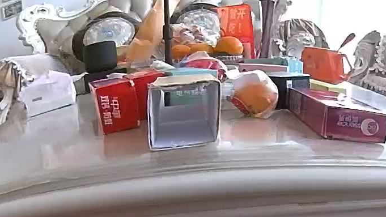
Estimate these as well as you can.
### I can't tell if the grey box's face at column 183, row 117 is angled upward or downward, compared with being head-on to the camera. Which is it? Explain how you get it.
Normal (right, down, forward): [0.10, 0.30, -0.95]
Result: Down.

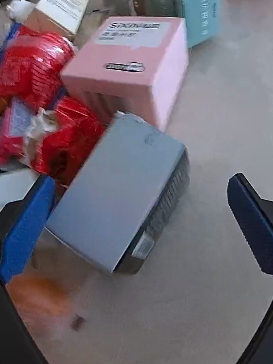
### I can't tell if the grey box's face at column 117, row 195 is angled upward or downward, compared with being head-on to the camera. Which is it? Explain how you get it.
Normal (right, down, forward): [-0.20, -0.34, -0.92]
Result: Up.

